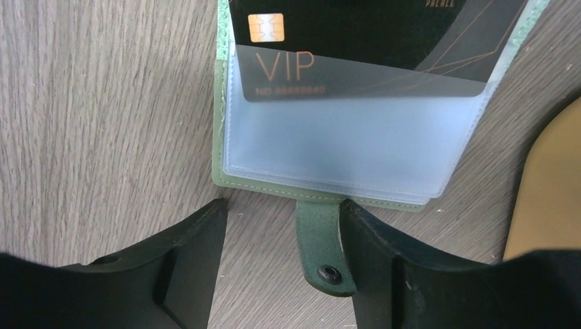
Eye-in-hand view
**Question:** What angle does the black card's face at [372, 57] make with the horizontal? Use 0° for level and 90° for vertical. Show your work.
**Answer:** Normal (right, down, forward): x=-0.03, y=0.62, z=-0.79
Up: x=0.00, y=0.57, z=-0.82
Result: 4 deg

